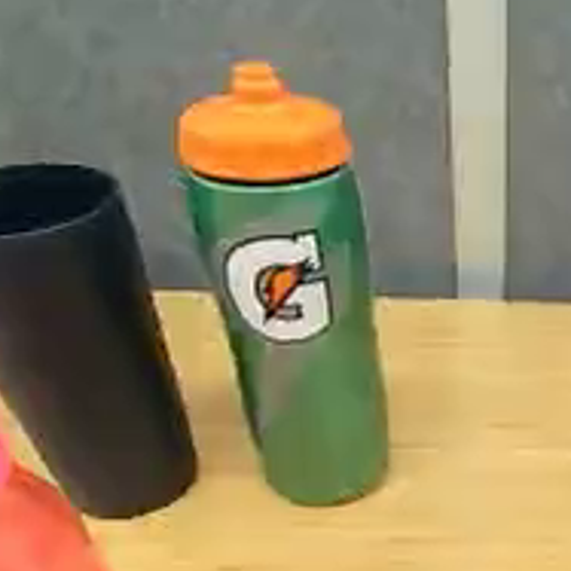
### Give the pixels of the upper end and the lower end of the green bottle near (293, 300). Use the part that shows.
(242, 62) and (337, 502)

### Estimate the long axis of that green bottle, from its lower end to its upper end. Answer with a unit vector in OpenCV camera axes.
x=-0.15, y=-0.90, z=-0.41

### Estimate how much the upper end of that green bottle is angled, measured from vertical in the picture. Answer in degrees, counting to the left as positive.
12

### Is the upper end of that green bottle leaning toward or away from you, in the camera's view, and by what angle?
27° toward

